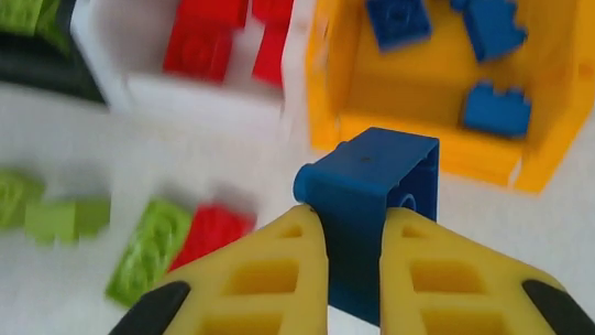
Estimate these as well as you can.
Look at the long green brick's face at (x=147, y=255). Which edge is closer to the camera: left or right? The right edge.
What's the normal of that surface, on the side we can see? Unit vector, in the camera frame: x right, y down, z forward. [-0.25, 0.04, -0.97]
